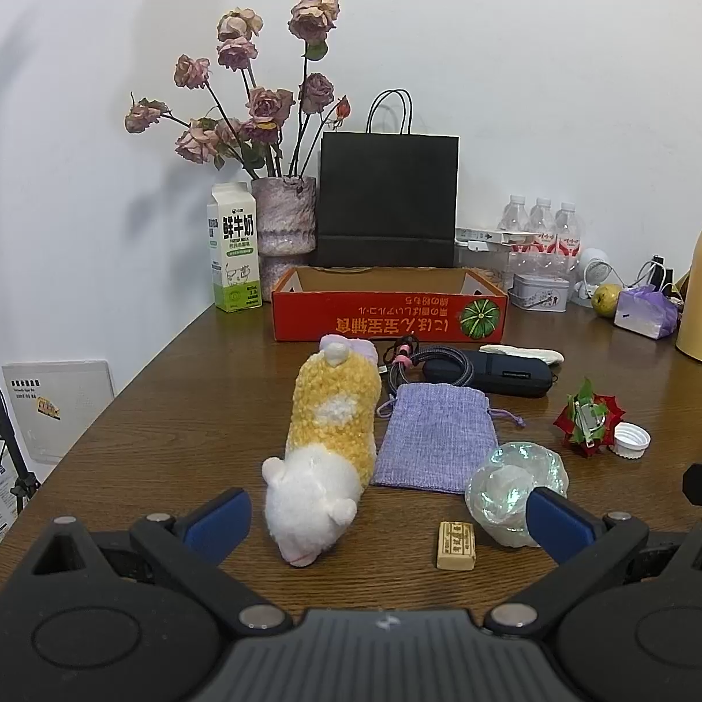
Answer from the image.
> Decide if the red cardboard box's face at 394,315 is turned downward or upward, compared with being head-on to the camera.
Down
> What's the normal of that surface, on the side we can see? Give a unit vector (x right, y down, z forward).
(0.00, 0.39, -0.92)
